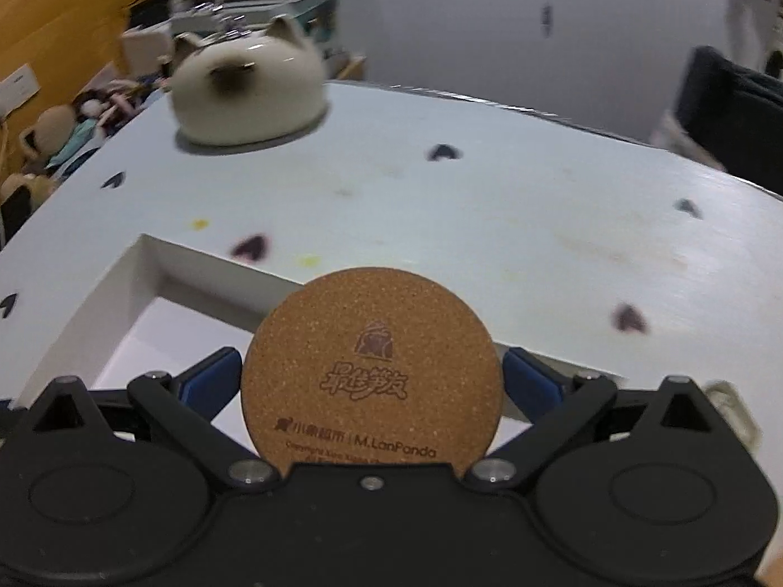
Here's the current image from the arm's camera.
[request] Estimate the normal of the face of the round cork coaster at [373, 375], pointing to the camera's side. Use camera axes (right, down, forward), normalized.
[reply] [0.03, -0.43, -0.90]
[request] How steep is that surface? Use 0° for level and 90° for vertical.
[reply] 10 degrees
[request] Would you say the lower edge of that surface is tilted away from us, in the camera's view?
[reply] no
